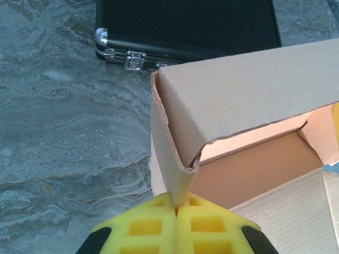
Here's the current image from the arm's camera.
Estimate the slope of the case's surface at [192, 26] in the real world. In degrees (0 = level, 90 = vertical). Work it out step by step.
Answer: Normal (right, down, forward): [0.31, -0.21, -0.93]
Up: [0.30, -0.24, -0.92]
Result: 2°
